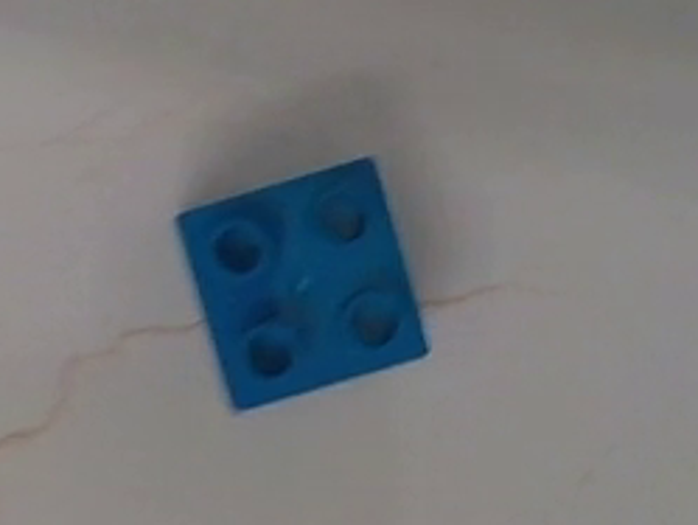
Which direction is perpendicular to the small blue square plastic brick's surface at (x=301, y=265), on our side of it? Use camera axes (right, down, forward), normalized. (0.05, 0.08, -1.00)
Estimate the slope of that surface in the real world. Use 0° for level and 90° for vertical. 6 degrees
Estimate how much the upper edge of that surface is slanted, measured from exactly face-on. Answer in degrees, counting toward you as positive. 5
